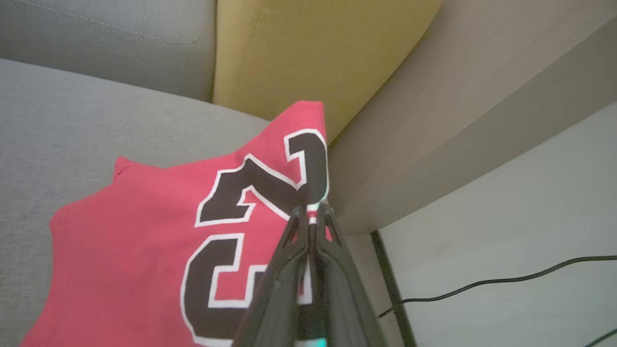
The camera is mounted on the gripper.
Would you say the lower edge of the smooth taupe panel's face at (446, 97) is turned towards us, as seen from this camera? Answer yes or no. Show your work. Normal (right, down, forward): [-0.87, -0.08, -0.48]
Result: yes
